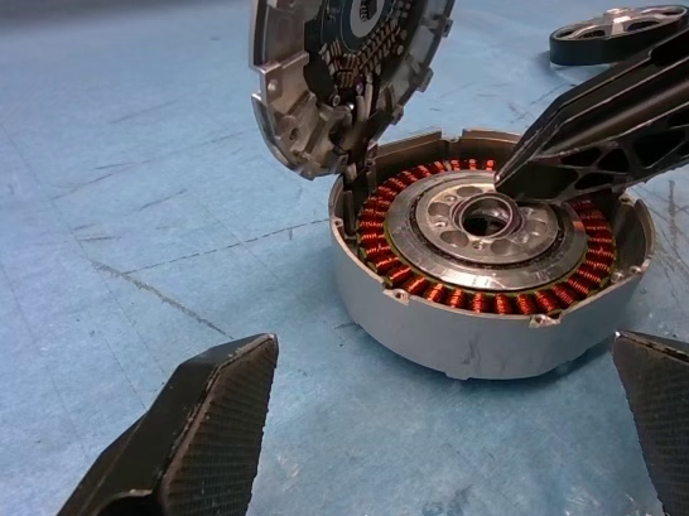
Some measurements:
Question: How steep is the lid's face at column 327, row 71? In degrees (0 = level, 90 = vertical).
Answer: 87 degrees

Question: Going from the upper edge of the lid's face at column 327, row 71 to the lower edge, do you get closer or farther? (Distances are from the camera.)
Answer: farther

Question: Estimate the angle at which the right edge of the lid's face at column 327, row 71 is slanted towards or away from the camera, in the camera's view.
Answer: away by 57 degrees

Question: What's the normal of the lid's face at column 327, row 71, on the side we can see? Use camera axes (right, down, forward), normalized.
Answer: (0.84, 0.36, -0.40)

